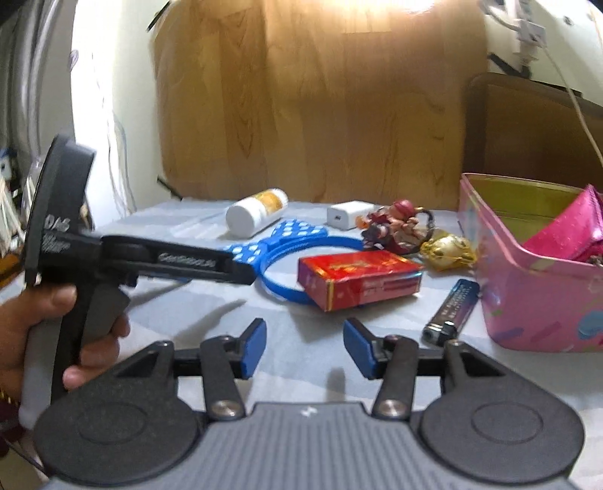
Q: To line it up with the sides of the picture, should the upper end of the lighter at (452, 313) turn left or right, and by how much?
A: turn it 35° left
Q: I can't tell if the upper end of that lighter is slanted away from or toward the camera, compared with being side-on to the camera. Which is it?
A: away from the camera
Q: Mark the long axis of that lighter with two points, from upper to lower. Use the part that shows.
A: (474, 281) and (428, 345)
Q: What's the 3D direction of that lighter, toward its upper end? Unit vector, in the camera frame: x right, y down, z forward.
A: x=0.74, y=-0.31, z=0.59
